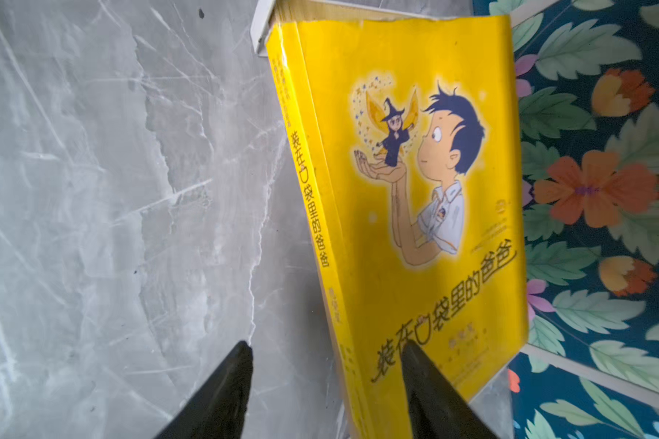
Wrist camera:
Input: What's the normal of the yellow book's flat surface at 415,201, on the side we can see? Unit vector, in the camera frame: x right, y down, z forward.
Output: (0.41, 0.11, -0.90)
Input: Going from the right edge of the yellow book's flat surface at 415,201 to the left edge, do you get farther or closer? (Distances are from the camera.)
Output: closer
